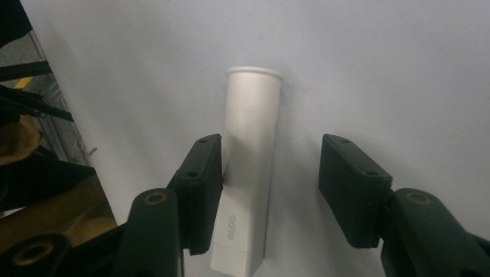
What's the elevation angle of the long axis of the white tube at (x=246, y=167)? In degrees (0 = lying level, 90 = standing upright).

3°

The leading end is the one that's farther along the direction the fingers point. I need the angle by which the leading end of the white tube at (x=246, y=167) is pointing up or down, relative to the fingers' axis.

Up by 73°

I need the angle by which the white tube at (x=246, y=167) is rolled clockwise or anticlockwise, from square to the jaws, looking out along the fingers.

Clockwise by 5°

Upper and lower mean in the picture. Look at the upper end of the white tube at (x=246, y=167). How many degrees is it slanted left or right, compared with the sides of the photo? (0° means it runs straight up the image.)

Right by 5°

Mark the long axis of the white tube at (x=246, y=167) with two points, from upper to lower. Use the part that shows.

(x=255, y=67) and (x=237, y=275)

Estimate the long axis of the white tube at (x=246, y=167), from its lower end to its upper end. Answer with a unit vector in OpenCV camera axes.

x=0.09, y=-1.00, z=-0.01

